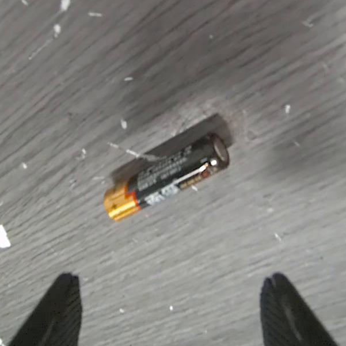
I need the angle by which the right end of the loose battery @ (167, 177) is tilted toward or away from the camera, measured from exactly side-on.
33 deg toward

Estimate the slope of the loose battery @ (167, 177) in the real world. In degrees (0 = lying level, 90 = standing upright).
0 deg

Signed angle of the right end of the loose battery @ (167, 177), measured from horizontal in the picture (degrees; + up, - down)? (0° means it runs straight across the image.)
28

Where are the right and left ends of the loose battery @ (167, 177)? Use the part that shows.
(226, 146) and (106, 209)

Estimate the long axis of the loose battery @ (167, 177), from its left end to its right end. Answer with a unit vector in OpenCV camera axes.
x=0.77, y=-0.37, z=-0.51

